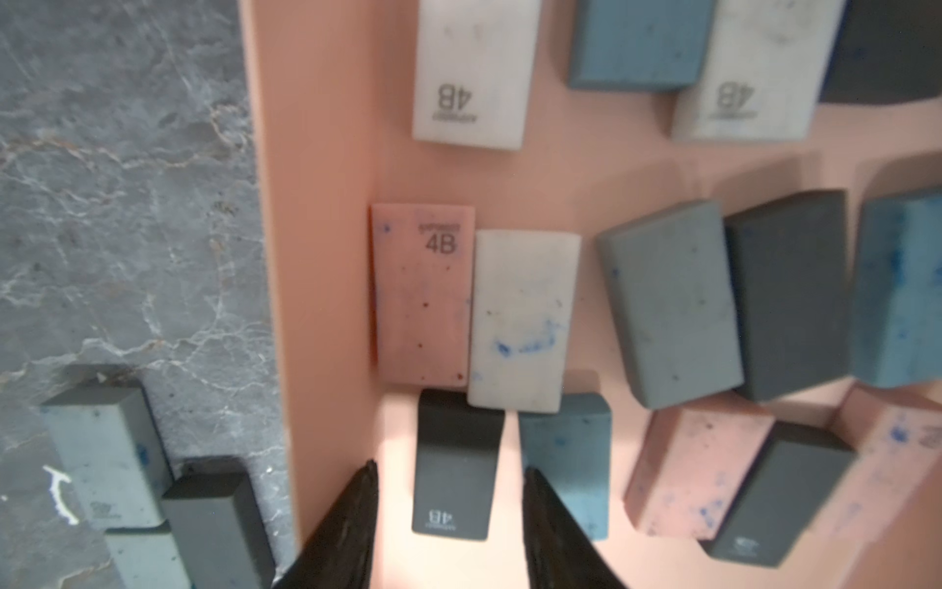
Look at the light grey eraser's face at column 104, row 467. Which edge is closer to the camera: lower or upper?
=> the upper edge
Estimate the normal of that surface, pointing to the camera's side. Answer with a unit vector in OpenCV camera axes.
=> [-0.02, 0.22, -0.98]
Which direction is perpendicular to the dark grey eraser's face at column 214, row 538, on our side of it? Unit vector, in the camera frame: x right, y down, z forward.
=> [0.06, 0.26, -0.96]
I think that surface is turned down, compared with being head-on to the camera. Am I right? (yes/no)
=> yes
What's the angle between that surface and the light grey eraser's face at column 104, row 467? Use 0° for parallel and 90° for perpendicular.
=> 5°
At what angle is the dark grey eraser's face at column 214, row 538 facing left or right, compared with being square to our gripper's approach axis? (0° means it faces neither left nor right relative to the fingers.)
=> 1° right
